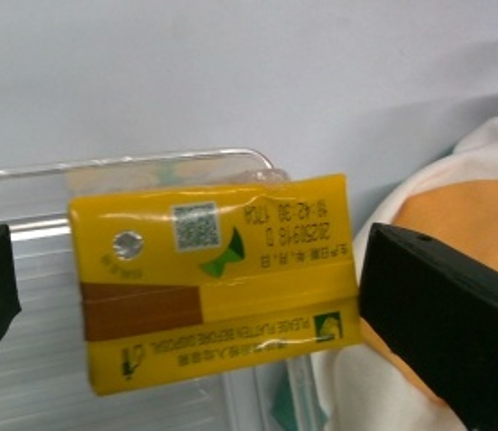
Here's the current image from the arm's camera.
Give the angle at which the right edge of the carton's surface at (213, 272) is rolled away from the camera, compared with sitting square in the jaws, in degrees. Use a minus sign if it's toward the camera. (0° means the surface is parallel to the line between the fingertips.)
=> 8
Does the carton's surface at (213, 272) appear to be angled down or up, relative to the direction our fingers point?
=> up
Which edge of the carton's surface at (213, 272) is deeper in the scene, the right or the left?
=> right
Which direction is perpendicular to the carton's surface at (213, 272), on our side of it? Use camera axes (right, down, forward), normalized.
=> [0.39, 0.00, -0.92]
